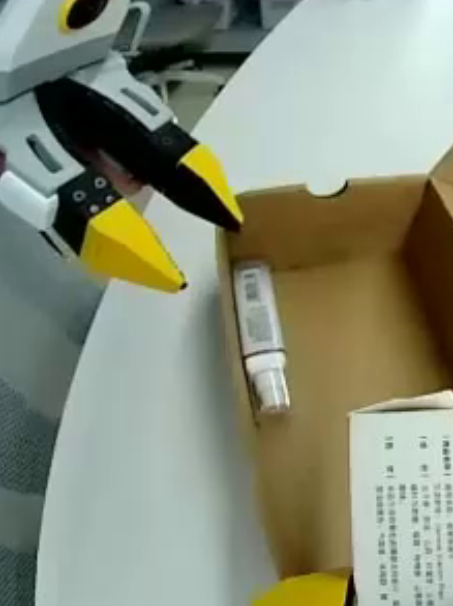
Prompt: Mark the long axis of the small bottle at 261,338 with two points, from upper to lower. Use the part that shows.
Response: 251,262 and 274,414

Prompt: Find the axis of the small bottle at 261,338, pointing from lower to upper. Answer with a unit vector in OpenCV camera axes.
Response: (-0.09, -0.84, 0.53)

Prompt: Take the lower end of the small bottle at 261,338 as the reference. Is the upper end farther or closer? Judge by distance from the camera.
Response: Farther

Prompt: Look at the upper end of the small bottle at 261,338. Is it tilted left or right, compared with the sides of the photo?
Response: Left

